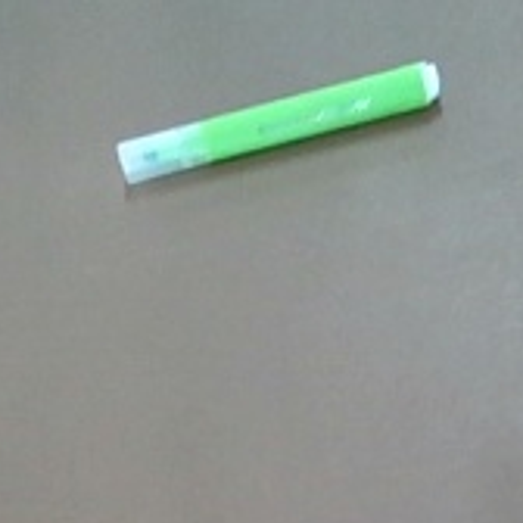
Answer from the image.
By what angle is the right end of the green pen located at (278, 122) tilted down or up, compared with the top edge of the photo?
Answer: 15° up
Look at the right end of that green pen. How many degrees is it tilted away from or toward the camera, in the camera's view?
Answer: 2° toward
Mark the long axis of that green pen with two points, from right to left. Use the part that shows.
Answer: (439, 81) and (120, 164)
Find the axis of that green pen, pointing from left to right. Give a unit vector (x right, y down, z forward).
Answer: (0.97, -0.24, -0.07)
